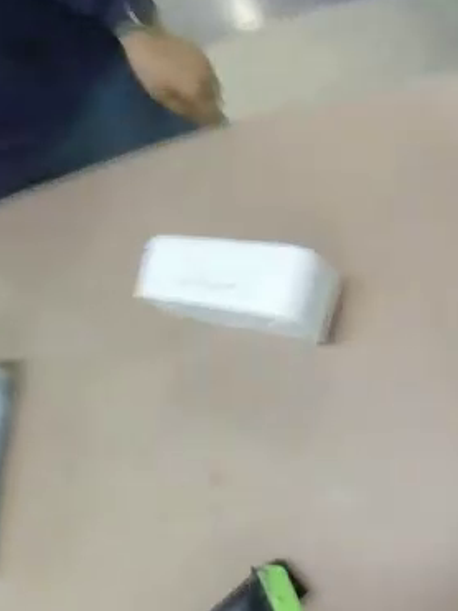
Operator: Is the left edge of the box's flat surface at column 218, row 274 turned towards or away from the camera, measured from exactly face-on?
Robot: Away.
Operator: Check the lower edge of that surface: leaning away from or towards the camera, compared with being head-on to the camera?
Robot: Towards.
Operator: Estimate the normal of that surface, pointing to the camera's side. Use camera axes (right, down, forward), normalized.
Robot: x=-0.45, y=-0.31, z=-0.84
